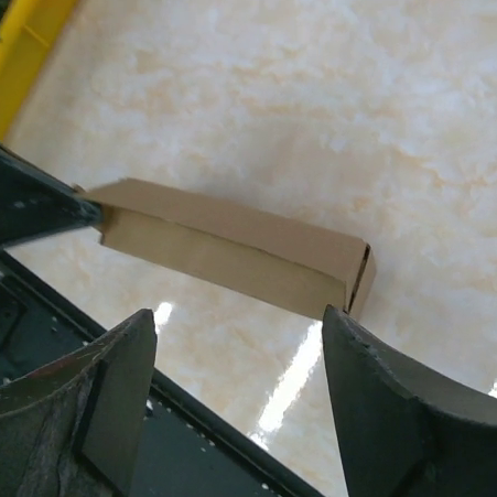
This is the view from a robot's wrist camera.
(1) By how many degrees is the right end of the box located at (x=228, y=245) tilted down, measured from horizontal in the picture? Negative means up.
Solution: 17
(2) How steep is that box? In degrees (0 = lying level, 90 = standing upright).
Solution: 3°
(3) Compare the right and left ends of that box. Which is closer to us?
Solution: right
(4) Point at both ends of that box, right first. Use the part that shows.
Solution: (x=369, y=289) and (x=82, y=199)
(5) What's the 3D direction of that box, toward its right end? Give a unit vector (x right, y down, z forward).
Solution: [0.91, 0.28, -0.29]
